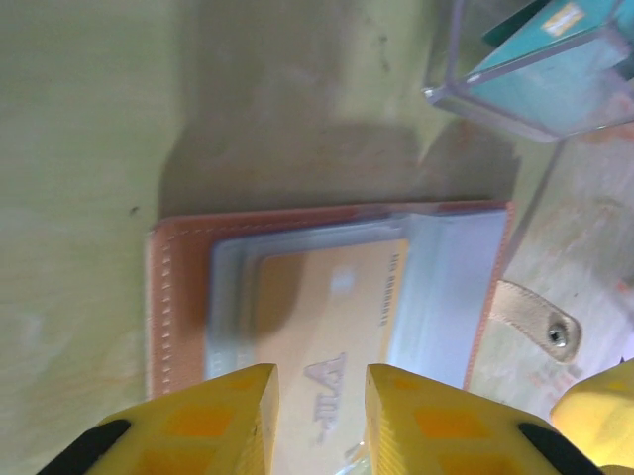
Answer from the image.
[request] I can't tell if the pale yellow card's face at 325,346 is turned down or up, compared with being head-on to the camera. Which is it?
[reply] Down.
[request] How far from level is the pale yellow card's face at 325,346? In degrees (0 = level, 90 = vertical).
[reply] 2 degrees.
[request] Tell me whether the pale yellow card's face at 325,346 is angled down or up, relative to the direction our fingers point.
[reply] Up.
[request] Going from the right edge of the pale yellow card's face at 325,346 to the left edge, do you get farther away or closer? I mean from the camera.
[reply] Closer.
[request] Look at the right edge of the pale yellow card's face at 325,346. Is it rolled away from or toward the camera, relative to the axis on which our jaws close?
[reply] Away.
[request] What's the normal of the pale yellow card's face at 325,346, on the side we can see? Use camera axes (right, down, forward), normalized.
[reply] x=0.60, y=0.28, z=-0.75
